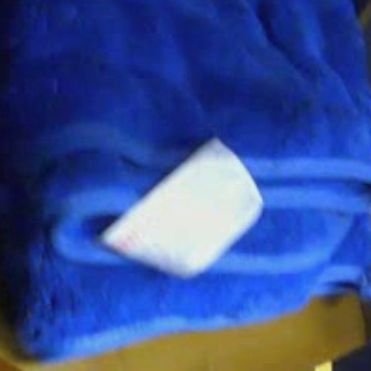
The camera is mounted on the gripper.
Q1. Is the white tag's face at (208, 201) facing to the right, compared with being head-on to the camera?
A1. Yes

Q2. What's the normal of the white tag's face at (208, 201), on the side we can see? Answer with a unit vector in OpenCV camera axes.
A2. [0.43, -0.41, -0.81]

